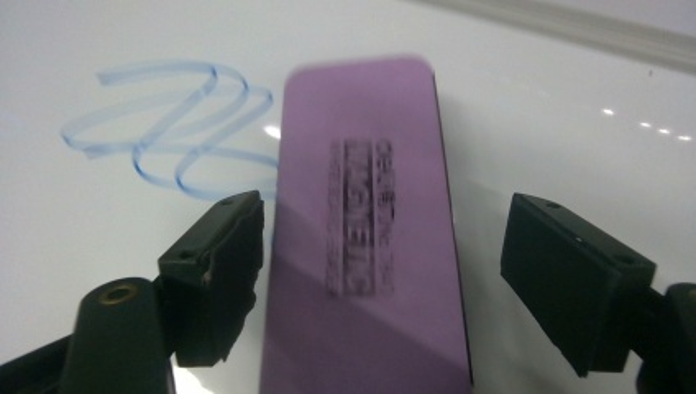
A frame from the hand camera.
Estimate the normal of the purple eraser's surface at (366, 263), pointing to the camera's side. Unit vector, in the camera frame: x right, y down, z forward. [-0.13, -0.38, -0.91]
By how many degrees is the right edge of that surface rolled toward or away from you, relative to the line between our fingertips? toward me by 8 degrees
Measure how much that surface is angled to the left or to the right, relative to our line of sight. to the left by 5 degrees
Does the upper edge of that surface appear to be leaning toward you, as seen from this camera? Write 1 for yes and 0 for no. 0
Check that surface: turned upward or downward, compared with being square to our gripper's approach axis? upward
